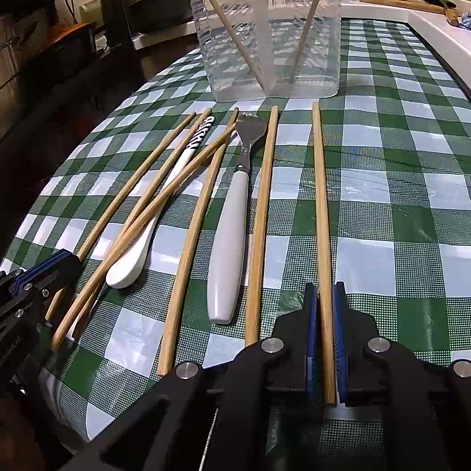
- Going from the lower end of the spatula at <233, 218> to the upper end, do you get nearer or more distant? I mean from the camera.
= more distant
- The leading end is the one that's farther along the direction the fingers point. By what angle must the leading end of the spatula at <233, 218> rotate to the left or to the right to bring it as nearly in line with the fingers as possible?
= turn it 6 deg to the right
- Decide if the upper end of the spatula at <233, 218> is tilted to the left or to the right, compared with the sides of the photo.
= to the right
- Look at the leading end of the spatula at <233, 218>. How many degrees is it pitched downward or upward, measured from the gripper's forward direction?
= 36 deg upward
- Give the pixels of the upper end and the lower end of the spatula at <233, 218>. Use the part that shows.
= <254, 114> and <221, 323>
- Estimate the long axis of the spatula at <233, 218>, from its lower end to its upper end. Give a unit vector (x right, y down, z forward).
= x=0.11, y=-0.79, z=0.60
